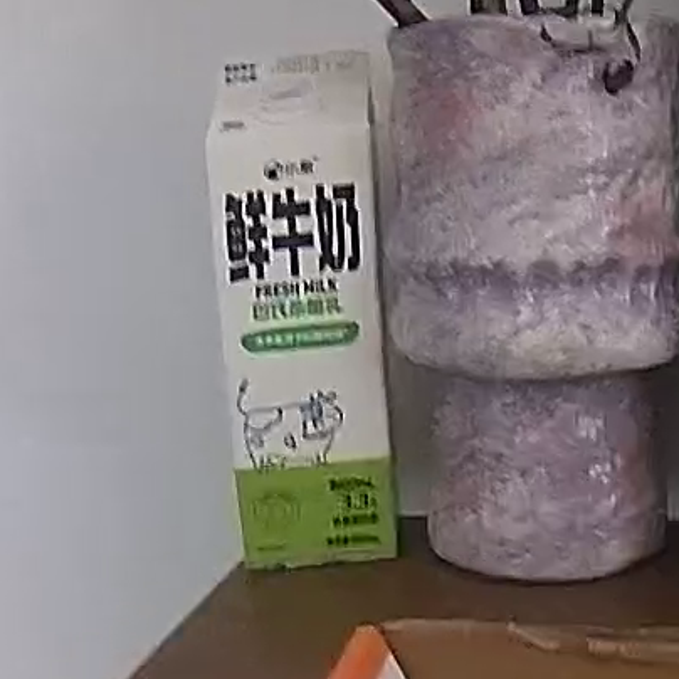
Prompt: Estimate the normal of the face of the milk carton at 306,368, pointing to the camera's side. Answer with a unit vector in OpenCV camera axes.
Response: (-0.08, 0.17, -0.98)

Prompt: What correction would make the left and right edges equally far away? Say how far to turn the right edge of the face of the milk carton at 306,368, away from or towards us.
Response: turn it away from us by 6°

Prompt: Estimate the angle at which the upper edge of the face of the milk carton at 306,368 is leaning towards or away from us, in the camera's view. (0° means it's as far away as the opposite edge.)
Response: towards by 11°

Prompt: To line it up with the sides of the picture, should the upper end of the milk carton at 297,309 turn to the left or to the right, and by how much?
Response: turn it right by 4°

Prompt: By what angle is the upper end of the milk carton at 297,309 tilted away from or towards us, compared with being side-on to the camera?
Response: towards by 8°

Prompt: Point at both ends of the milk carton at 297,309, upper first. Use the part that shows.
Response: 282,54 and 322,566

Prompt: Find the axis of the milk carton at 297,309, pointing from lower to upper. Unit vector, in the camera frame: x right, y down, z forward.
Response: (-0.09, -0.98, -0.16)

